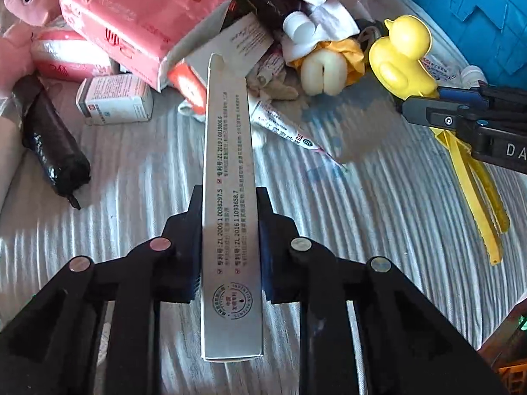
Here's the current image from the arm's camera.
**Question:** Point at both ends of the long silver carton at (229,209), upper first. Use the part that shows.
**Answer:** (226,53) and (232,361)

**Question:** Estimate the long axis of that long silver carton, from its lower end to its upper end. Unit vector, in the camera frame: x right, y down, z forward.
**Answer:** (-0.08, -0.92, 0.39)

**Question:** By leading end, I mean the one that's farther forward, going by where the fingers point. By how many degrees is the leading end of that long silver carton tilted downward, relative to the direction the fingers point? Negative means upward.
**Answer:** -36

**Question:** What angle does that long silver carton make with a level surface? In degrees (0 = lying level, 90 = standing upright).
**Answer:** 1°

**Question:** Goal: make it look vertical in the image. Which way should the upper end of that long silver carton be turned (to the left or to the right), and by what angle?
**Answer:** turn it to the right by 1°

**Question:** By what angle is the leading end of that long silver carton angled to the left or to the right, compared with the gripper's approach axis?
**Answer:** to the left by 1°

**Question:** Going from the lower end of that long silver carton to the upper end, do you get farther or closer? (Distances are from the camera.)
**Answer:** farther

